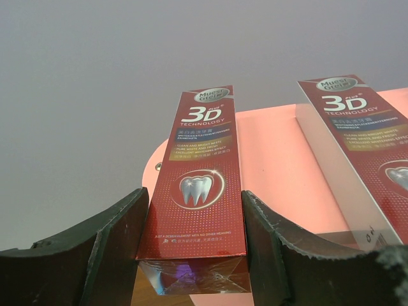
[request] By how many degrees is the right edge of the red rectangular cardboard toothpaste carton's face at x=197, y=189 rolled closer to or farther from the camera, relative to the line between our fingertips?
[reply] 10 degrees closer
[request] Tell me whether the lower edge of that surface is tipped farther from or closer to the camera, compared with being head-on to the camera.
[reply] Closer
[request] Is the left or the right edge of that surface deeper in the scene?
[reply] Left
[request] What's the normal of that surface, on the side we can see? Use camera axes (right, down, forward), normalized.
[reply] (-0.17, -0.75, -0.64)
